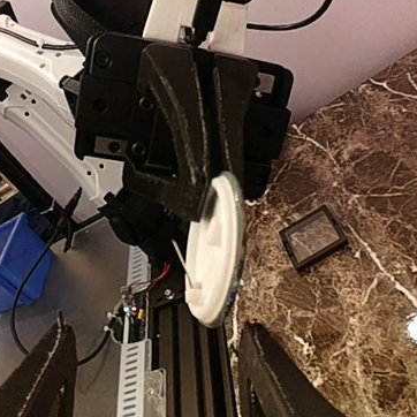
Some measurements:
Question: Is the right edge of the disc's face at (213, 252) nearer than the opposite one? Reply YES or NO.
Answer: YES

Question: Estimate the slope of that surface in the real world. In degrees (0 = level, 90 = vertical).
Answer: 43 deg

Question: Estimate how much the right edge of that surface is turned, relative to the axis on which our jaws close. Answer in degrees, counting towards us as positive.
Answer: 74

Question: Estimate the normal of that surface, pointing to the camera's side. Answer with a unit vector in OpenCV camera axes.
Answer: [-0.93, -0.11, -0.36]

